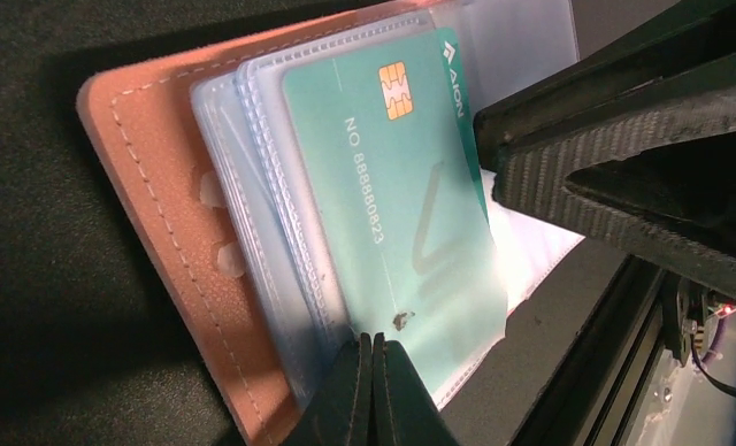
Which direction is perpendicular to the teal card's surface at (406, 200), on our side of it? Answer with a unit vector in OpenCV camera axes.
(0.69, 0.08, -0.72)

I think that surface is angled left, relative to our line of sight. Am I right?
no

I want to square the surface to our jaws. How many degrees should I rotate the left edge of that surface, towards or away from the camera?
turn it away from the camera by 45°

